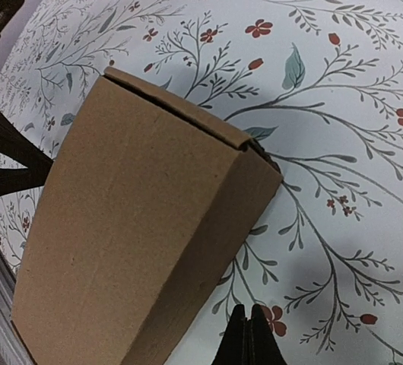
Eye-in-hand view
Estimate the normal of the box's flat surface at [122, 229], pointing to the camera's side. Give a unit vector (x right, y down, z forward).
x=-0.44, y=-0.15, z=-0.89

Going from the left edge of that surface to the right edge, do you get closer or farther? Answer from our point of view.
Closer

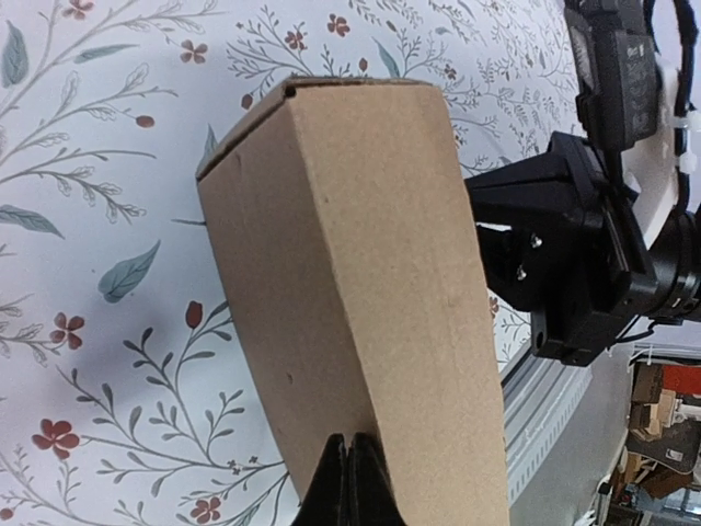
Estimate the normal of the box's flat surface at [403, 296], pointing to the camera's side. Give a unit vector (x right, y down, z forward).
x=0.46, y=-0.01, z=-0.89

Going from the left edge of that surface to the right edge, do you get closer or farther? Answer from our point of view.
Farther

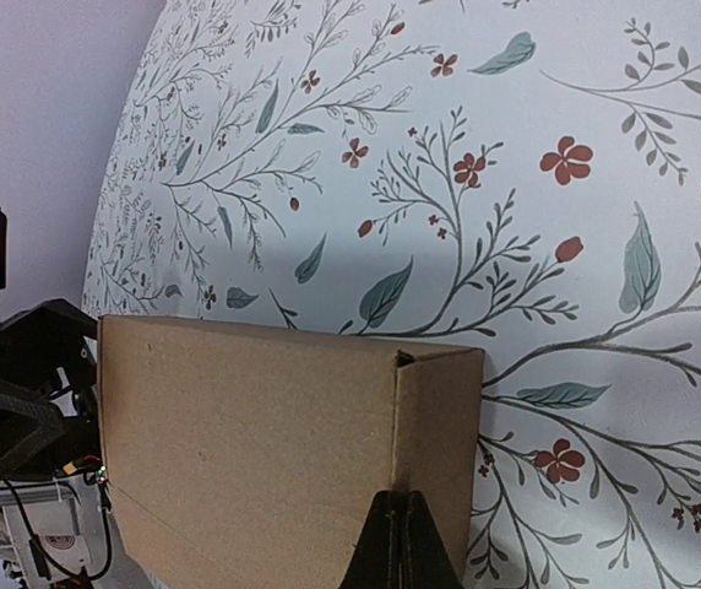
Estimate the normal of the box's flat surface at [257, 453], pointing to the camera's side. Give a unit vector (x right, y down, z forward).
x=-0.56, y=-0.03, z=-0.83

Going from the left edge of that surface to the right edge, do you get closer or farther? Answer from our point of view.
Closer

